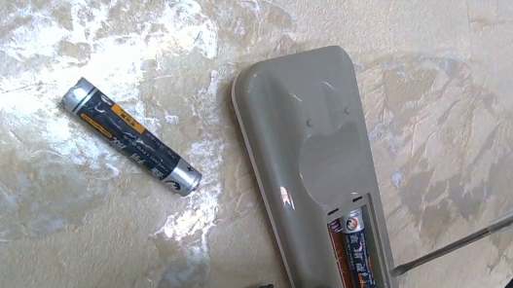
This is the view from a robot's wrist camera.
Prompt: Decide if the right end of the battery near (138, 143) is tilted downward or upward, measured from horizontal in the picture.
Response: down

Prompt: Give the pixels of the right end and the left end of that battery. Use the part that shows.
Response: (196, 188) and (70, 89)

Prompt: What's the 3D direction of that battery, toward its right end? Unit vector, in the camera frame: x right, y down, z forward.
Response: [0.69, 0.65, 0.32]

